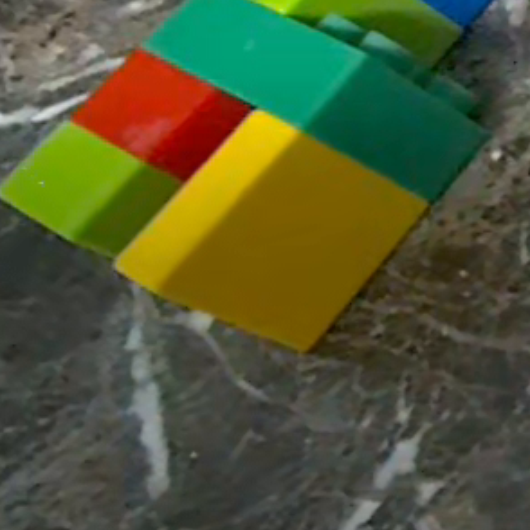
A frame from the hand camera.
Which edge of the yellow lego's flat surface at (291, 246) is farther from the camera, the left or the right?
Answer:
The right edge
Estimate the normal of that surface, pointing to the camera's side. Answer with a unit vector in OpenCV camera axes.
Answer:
x=0.40, y=0.33, z=-0.85
